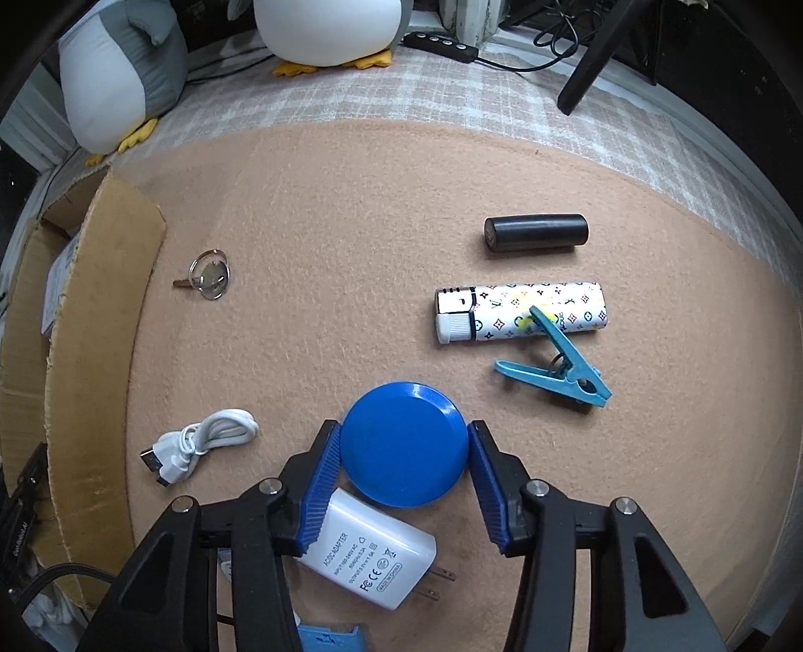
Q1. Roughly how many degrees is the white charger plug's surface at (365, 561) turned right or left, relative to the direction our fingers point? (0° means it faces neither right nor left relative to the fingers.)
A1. 2 deg left

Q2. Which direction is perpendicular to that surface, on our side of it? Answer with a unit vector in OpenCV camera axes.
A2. [-0.04, -0.27, -0.96]

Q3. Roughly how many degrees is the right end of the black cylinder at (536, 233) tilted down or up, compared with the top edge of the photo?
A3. 4 deg up

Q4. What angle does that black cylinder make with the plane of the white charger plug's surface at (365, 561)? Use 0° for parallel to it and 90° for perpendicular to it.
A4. 1 deg

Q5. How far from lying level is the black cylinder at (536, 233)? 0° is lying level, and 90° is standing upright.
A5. 1 deg

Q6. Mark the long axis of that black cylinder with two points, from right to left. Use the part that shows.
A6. (589, 231) and (483, 238)

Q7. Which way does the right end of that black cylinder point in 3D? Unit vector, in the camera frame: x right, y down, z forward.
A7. [0.98, -0.18, 0.00]

